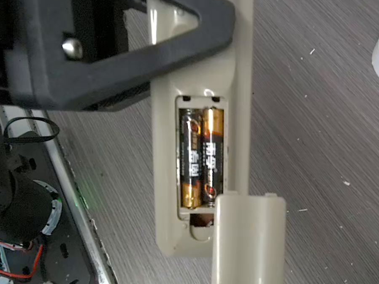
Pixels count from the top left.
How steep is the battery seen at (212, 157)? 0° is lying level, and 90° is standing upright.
36 degrees

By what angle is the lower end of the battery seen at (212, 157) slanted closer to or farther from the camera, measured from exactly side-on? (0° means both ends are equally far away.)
11 degrees farther

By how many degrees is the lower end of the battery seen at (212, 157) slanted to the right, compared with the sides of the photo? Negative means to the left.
0

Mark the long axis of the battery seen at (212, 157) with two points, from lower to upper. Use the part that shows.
(213, 206) and (212, 107)

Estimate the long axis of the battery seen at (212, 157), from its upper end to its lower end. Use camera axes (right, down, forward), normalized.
[0.02, 0.99, 0.13]

